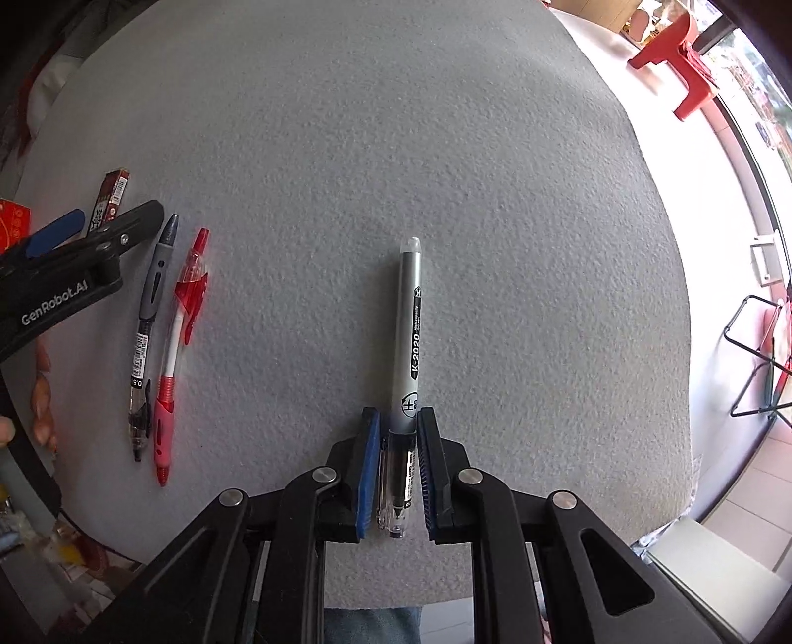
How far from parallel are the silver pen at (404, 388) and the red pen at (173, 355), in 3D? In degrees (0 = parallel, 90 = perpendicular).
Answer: 13°
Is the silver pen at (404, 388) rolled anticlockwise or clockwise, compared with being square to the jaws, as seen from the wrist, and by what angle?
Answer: 4° clockwise
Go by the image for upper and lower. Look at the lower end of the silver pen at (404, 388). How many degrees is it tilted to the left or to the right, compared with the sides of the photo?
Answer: 4° to the left
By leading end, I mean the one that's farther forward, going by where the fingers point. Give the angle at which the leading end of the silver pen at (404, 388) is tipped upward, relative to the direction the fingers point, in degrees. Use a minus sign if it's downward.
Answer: 75
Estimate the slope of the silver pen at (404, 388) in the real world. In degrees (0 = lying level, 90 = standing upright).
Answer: 1°
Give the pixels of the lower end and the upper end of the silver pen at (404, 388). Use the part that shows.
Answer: (392, 537) and (414, 237)
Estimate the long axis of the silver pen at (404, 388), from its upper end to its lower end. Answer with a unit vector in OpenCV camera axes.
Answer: x=-0.07, y=1.00, z=-0.06
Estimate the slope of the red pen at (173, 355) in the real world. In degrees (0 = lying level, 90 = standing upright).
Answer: 2°
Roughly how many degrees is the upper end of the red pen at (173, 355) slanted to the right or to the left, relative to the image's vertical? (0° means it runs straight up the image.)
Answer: 11° to the right
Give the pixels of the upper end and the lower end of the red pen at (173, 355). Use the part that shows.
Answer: (210, 230) and (161, 486)
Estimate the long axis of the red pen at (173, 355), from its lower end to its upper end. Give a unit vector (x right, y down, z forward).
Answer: x=0.30, y=-0.95, z=0.08
